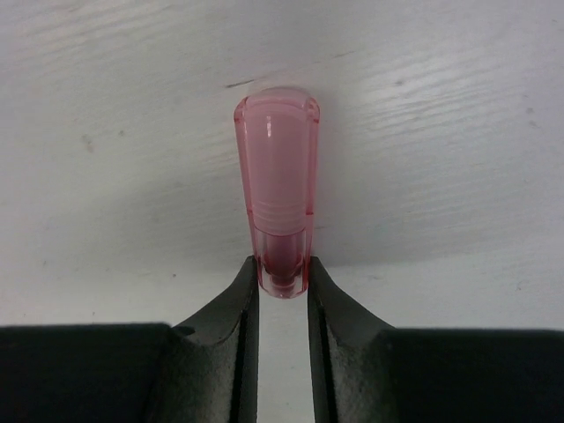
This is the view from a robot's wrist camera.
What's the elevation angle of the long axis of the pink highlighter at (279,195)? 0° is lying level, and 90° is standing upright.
1 degree
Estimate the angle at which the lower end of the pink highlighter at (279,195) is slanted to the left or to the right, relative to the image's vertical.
3 degrees right
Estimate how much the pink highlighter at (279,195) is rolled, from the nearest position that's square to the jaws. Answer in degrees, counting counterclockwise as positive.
2
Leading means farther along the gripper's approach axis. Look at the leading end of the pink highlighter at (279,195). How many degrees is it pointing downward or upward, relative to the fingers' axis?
70 degrees up
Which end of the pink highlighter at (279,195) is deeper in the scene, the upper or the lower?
lower
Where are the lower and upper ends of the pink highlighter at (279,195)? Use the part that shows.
(285,298) and (273,88)
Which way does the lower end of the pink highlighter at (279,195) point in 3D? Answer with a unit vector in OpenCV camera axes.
(0.04, 0.87, 0.49)
